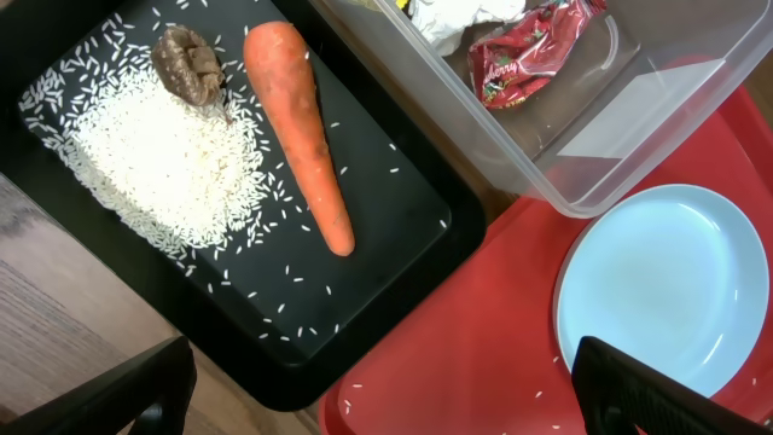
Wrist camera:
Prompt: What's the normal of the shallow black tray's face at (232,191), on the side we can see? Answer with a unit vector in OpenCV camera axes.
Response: [0.15, 0.10, -0.98]

